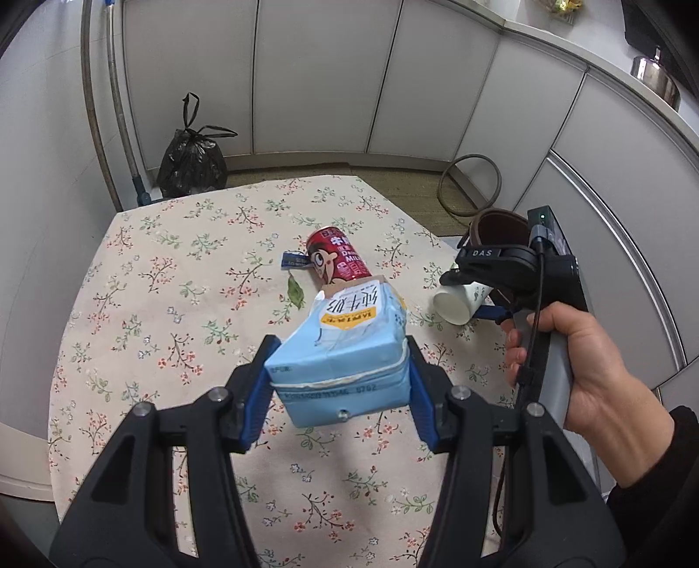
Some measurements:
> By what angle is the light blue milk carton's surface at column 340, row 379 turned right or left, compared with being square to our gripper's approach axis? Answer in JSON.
{"direction": "left", "degrees": 10}
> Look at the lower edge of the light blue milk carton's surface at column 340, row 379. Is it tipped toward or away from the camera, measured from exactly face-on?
away
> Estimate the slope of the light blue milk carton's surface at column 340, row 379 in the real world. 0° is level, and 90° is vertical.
50 deg
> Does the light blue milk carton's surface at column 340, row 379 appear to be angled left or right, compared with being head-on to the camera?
left
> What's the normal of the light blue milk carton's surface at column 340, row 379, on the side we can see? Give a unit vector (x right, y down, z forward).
x=-0.11, y=0.21, z=-0.97
